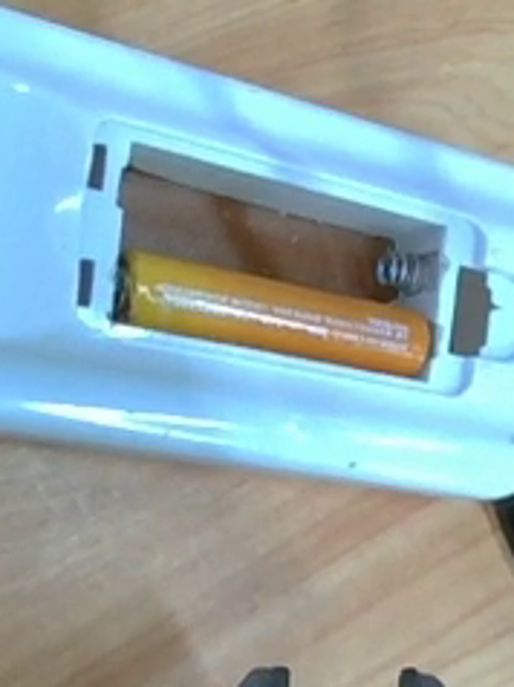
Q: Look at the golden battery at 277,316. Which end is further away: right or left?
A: the right end
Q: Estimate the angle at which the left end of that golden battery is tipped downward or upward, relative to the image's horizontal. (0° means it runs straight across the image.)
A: 11 degrees upward
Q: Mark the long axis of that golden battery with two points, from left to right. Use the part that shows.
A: 120,285 and 431,347
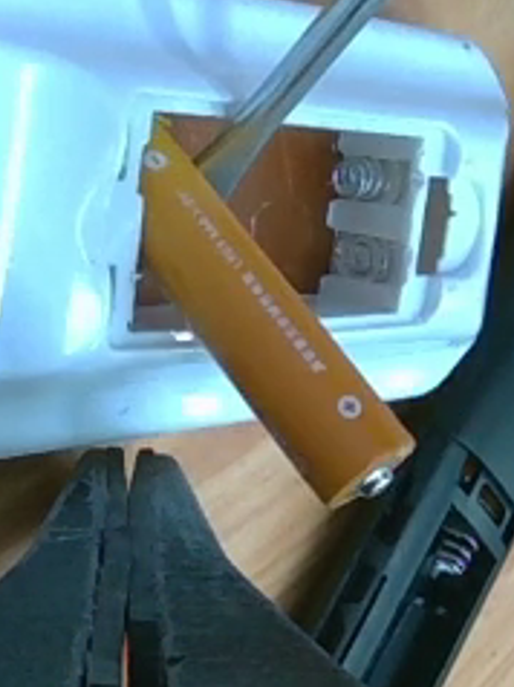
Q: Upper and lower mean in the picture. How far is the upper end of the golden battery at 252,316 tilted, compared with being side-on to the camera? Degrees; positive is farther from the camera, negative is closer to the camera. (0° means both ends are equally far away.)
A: 23
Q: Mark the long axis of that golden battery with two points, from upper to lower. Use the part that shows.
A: 131,144 and 375,490
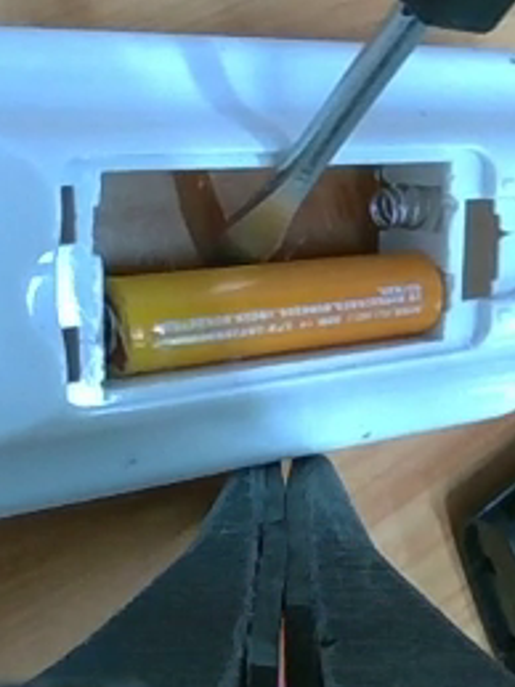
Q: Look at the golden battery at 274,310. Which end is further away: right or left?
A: the right end
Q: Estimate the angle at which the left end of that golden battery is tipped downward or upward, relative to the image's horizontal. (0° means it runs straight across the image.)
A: 6 degrees downward
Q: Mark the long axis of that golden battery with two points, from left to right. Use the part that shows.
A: 105,329 and 444,291
